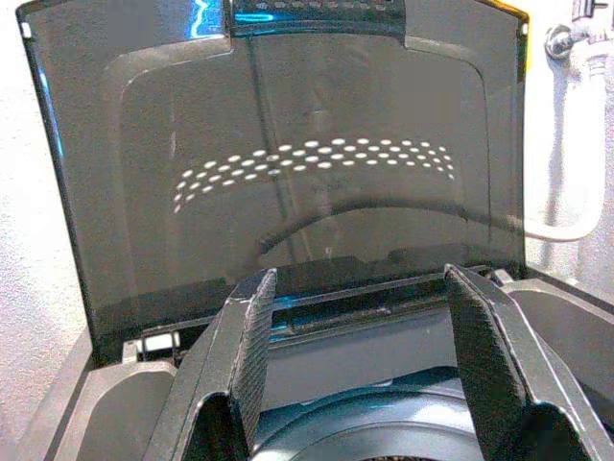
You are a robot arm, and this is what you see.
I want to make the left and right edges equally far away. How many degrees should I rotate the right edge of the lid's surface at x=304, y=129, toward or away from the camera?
turn it toward the camera by 16 degrees
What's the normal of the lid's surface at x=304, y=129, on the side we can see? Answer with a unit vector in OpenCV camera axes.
[0.28, 0.26, -0.92]
